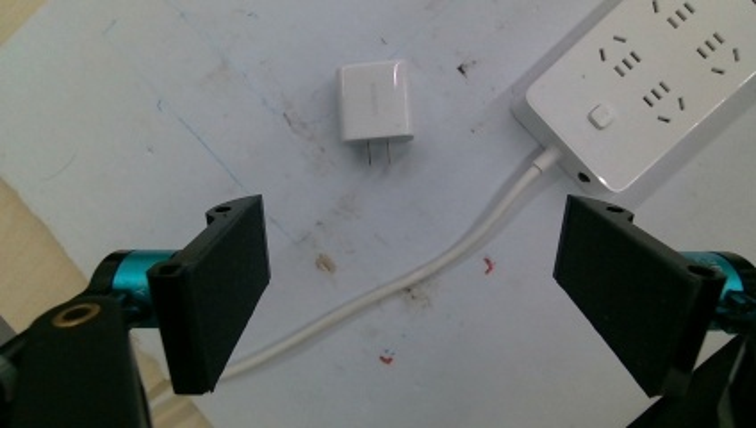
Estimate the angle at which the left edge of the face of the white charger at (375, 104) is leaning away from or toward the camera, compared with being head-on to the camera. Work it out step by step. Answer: Normal (right, down, forward): x=-0.07, y=-0.01, z=-1.00
Result: away from the camera by 5°
